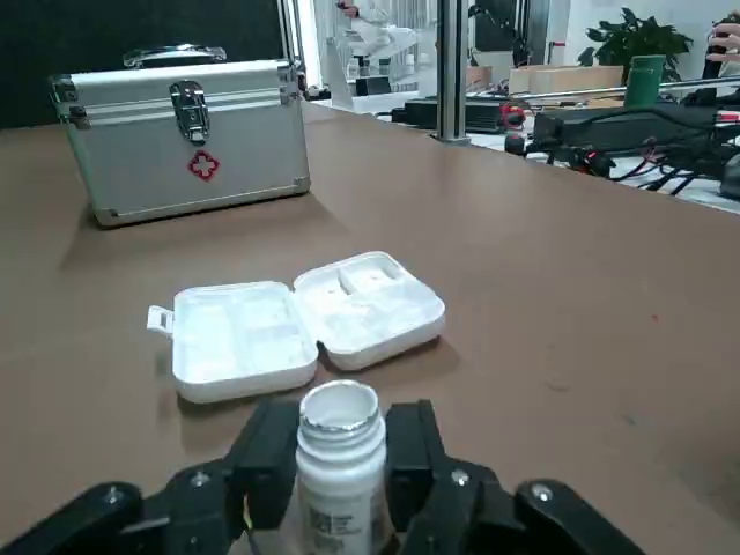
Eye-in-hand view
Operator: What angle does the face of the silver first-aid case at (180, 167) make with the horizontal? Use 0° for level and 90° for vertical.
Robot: 90 deg
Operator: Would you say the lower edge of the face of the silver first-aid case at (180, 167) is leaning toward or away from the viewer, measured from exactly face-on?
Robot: away from the viewer
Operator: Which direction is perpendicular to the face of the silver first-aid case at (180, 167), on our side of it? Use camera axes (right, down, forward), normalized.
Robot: x=0.39, y=0.40, z=-0.83
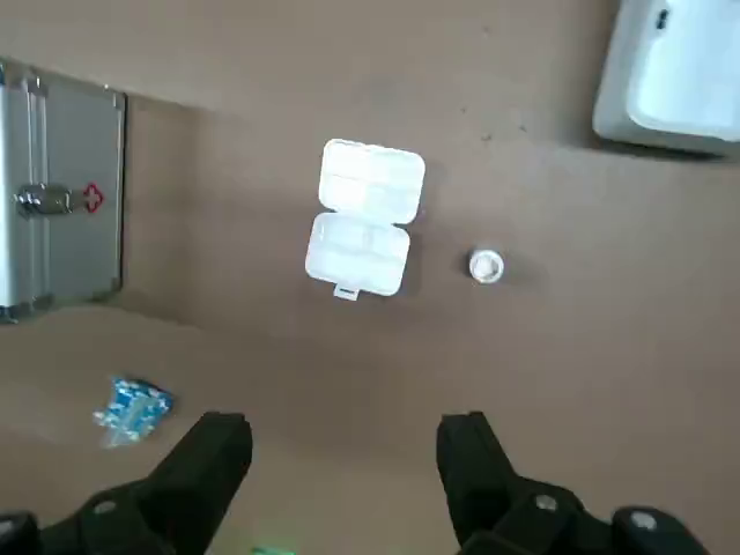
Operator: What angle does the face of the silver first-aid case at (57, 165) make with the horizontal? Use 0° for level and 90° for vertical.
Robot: 90 deg
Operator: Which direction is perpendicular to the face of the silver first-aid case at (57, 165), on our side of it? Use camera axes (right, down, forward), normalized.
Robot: x=0.97, y=0.20, z=-0.16
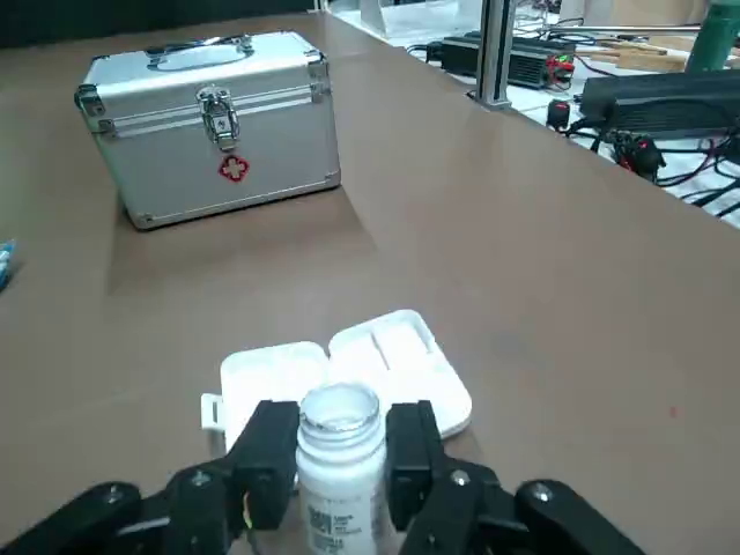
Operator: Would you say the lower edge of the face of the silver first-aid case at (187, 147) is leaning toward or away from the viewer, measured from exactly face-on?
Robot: away from the viewer
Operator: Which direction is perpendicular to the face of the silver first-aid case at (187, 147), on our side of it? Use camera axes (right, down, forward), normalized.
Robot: x=0.34, y=0.58, z=-0.74
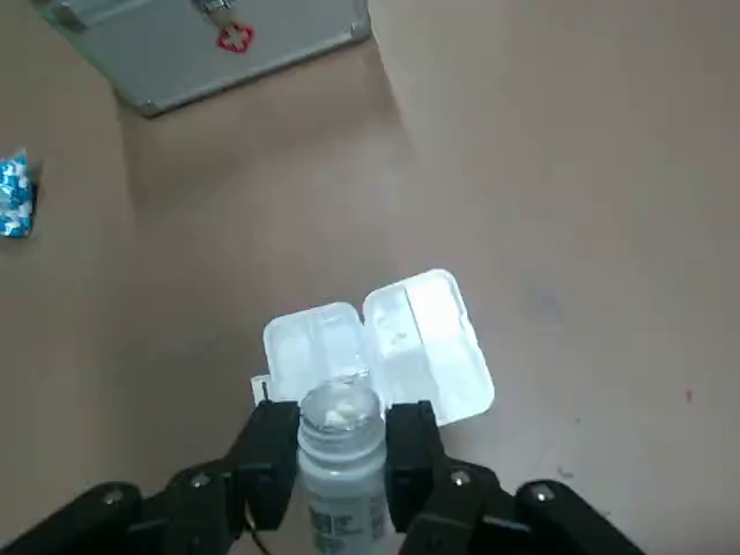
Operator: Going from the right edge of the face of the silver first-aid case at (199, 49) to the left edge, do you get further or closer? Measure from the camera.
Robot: closer
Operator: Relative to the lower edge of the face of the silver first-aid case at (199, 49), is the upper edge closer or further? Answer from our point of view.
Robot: closer
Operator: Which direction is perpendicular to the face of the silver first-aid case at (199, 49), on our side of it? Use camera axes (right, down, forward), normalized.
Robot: x=0.29, y=0.91, z=-0.31
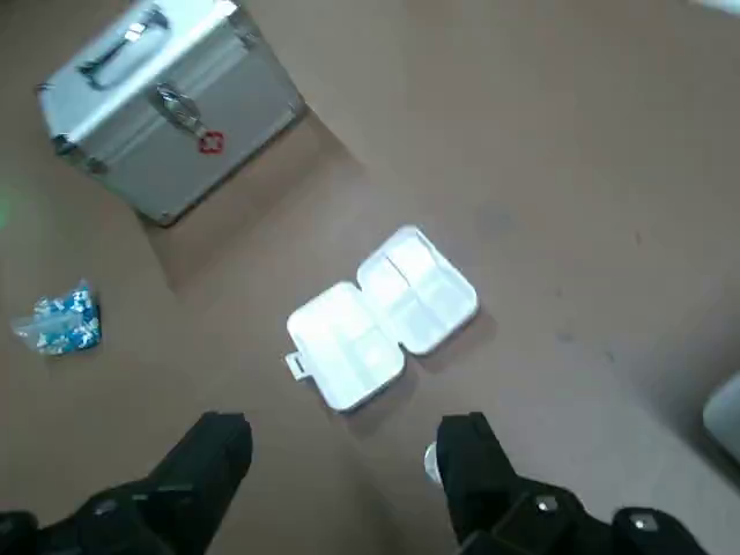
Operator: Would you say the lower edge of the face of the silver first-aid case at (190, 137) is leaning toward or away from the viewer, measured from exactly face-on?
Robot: away from the viewer
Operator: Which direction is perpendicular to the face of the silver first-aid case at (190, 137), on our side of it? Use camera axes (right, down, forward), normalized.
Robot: x=0.53, y=0.64, z=-0.56
